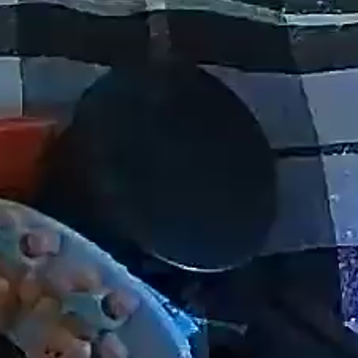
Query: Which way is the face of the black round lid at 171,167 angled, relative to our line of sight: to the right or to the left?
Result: right
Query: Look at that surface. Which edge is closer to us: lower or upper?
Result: lower
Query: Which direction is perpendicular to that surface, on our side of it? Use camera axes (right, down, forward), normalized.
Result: x=0.46, y=-0.45, z=-0.77
